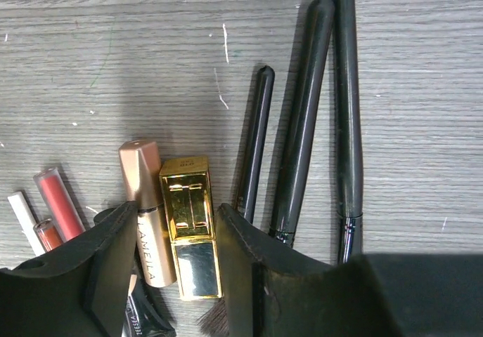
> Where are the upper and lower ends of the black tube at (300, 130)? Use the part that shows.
(322, 0) and (281, 244)
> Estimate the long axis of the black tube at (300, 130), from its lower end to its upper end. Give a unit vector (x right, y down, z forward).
[0.11, -0.96, -0.25]
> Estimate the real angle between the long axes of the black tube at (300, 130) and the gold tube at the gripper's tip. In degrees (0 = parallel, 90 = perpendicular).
10 deg
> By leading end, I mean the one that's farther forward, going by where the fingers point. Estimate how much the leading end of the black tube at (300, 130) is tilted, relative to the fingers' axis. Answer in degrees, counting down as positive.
-56
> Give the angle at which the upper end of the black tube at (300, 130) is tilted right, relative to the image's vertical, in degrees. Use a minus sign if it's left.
9
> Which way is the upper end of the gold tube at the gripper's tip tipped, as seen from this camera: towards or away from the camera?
Towards the camera
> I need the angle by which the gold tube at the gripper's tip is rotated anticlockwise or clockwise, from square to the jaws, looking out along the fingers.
8 deg anticlockwise
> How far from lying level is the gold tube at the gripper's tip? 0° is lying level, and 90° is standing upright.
6 deg
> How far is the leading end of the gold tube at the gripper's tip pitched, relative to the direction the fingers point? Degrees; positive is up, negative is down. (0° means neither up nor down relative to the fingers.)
54
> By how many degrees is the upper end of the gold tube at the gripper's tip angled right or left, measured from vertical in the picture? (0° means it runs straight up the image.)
6 deg left
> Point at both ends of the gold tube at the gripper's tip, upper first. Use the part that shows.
(185, 157) and (200, 299)
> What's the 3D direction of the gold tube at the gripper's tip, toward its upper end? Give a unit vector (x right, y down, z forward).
[-0.06, -0.97, -0.24]
